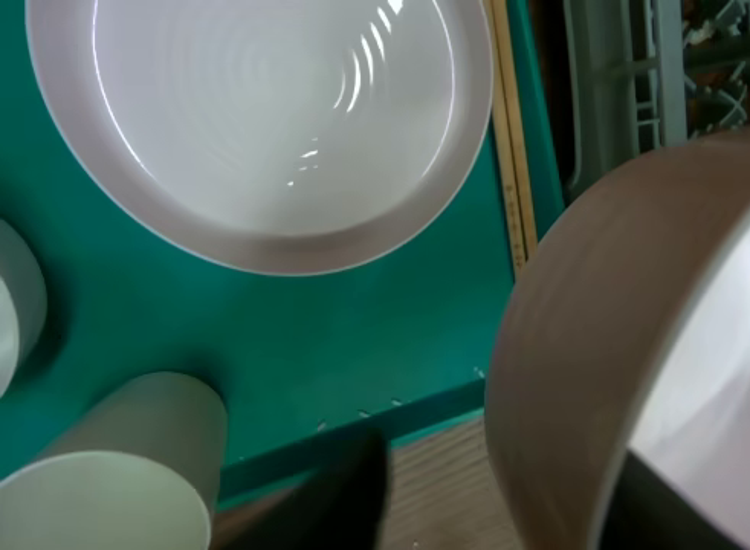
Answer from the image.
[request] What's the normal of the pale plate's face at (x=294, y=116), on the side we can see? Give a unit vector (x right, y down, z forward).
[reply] x=0.06, y=0.26, z=-0.96
